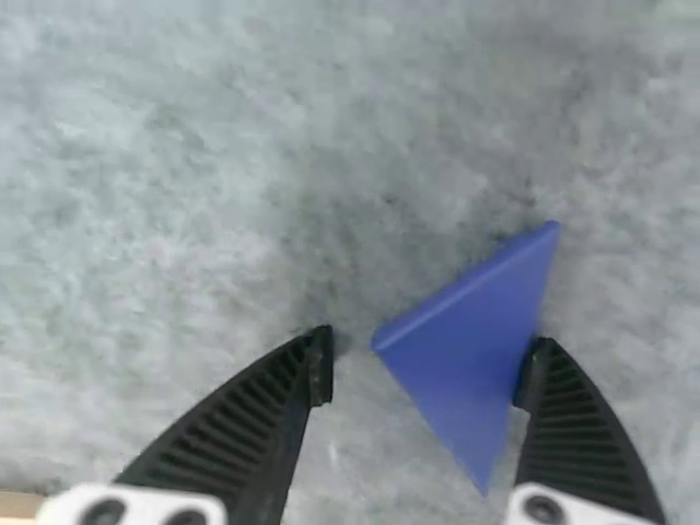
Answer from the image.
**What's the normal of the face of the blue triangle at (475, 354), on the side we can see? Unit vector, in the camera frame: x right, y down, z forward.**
x=0.00, y=0.23, z=-0.97

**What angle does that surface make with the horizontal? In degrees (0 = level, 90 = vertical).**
1 degree.

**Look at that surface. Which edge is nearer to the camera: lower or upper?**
Upper.

